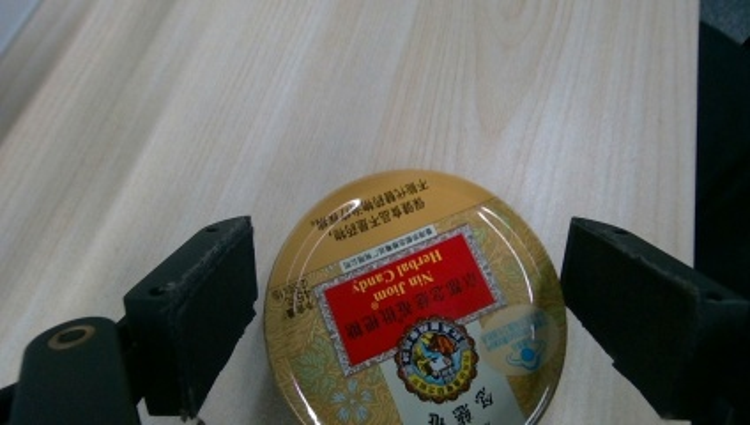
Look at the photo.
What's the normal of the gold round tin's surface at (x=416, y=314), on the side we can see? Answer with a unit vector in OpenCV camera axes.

x=0.00, y=-0.29, z=-0.96

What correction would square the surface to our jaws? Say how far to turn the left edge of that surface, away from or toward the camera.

0°

